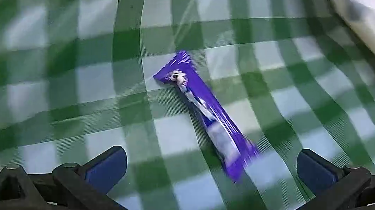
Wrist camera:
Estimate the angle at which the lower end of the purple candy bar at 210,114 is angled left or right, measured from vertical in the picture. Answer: Right by 35 degrees.
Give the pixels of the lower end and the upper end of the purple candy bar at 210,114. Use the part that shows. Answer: 251,171 and 171,56
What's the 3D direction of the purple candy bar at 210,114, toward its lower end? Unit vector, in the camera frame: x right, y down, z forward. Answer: (0.55, 0.81, -0.19)
